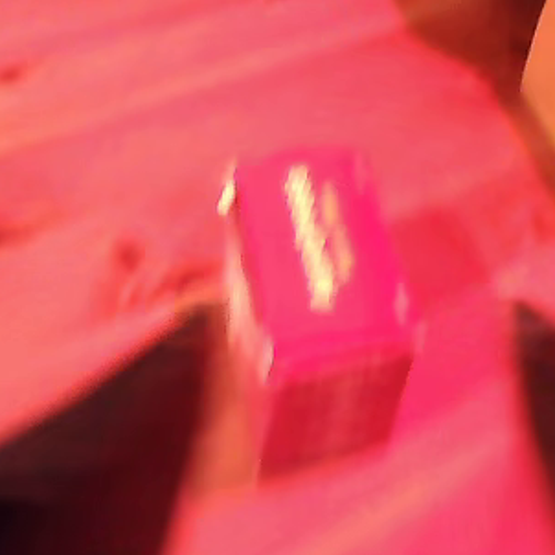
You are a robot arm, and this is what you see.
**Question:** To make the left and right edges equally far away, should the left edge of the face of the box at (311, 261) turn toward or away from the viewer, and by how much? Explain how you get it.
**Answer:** Normal (right, down, forward): [0.06, -0.54, -0.84]
Result: Turn it away from the viewer by 7 degrees.

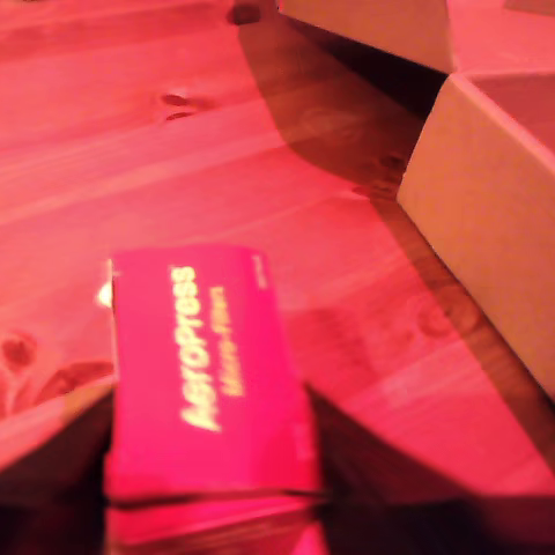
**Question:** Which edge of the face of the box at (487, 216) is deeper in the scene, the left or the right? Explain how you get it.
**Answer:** Normal (right, down, forward): [-0.93, 0.14, -0.35]
Result: Left.

